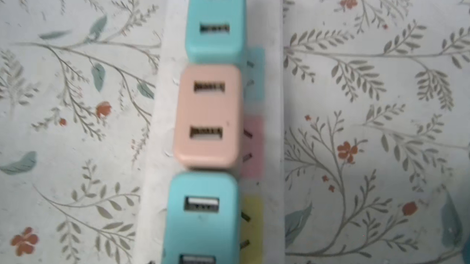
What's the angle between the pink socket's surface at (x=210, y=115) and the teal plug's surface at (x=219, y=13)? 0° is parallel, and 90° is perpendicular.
1°

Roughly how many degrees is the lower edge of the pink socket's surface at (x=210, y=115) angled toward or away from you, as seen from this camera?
Toward by 21°

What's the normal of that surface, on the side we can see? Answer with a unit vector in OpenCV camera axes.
[-0.04, -0.30, -0.95]

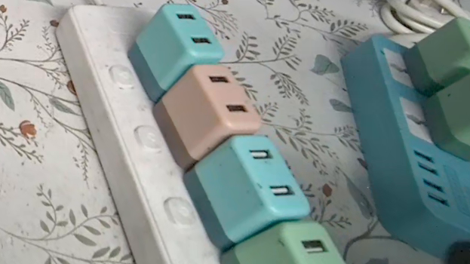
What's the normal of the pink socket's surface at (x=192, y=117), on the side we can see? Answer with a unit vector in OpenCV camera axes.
[-0.66, 0.04, -0.75]

